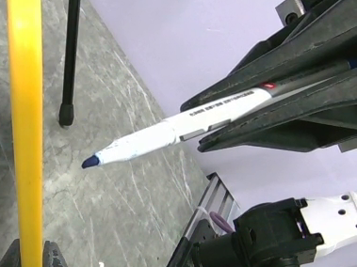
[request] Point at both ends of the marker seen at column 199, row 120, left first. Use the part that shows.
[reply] column 81, row 166 and column 356, row 59
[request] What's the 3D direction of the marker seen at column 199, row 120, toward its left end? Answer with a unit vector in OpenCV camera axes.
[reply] x=-0.75, y=0.29, z=-0.59
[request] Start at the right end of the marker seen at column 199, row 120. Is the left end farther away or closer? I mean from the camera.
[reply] Closer.
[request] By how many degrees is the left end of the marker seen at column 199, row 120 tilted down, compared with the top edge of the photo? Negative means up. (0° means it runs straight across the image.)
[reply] 21
